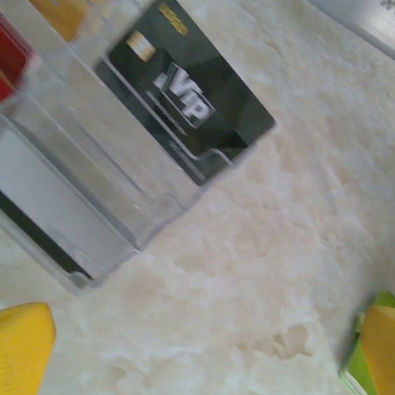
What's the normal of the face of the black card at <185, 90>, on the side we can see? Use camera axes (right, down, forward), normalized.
(-0.13, 0.28, -0.95)
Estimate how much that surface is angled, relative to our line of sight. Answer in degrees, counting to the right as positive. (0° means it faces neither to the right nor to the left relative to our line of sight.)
-9
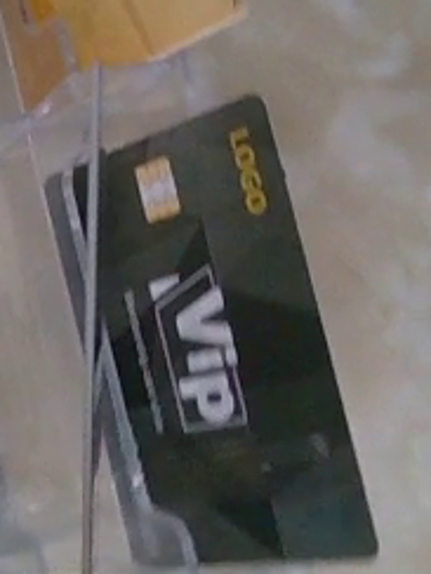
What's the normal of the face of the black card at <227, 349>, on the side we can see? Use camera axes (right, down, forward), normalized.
(-0.51, 0.08, -0.86)
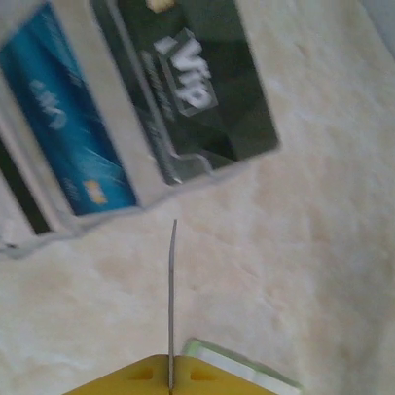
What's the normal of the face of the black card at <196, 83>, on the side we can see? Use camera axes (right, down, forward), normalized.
(-0.11, 0.27, -0.96)
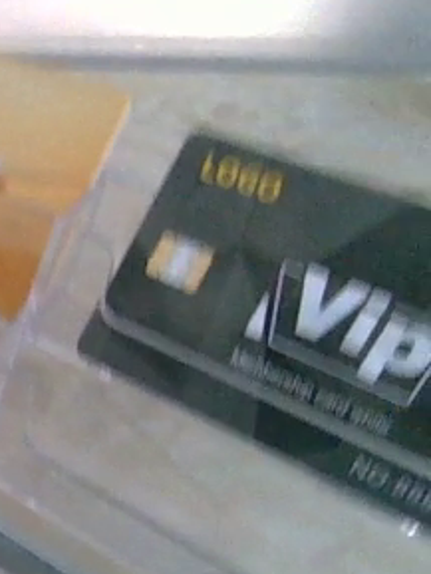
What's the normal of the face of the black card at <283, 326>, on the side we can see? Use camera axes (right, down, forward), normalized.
(-0.05, -0.12, -0.99)
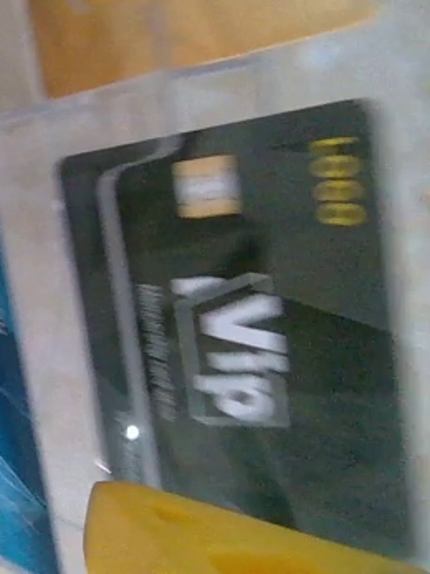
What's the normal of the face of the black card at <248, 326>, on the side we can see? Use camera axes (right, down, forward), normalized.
(-0.03, 0.20, -0.98)
